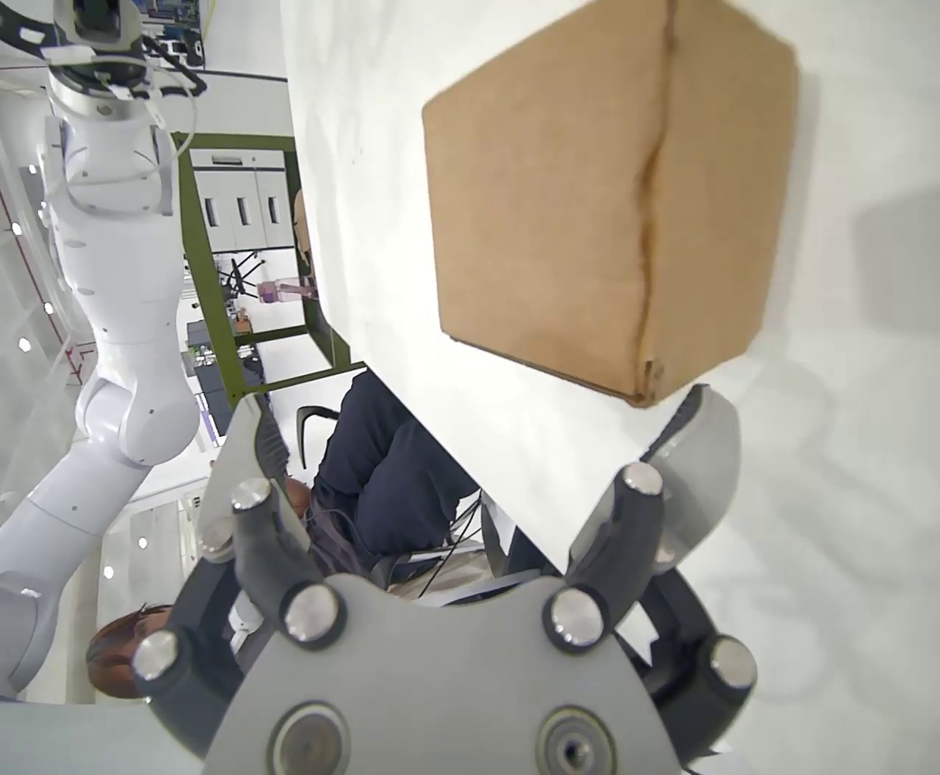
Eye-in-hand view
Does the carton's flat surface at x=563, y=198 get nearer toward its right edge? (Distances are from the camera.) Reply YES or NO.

YES

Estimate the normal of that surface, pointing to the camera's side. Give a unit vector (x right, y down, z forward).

(-0.80, 0.29, -0.53)

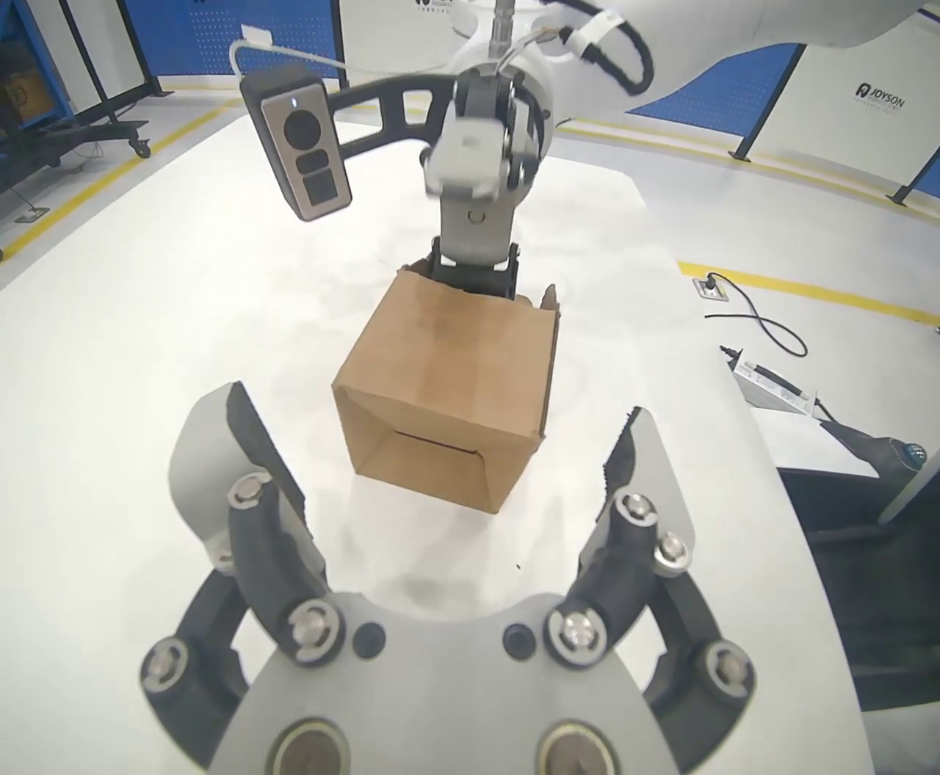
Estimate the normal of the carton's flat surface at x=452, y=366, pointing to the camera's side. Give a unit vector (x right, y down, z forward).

(0.13, -0.61, -0.78)

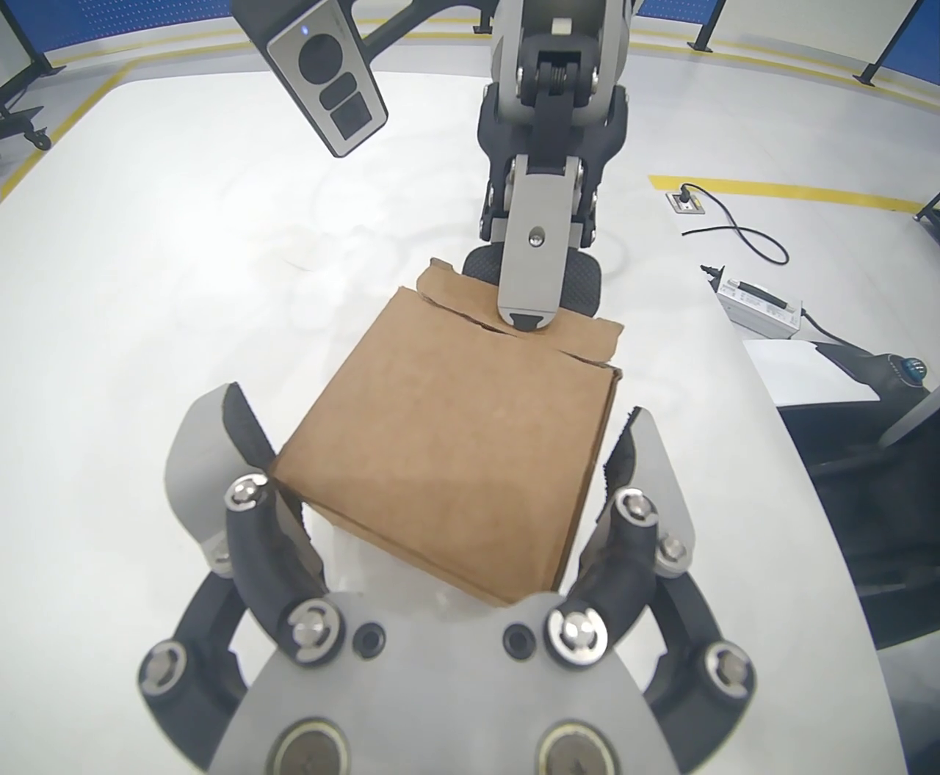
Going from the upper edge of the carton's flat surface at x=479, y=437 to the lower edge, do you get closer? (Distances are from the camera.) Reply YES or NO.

YES

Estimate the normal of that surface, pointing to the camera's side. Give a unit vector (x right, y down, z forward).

(0.10, -0.46, -0.88)

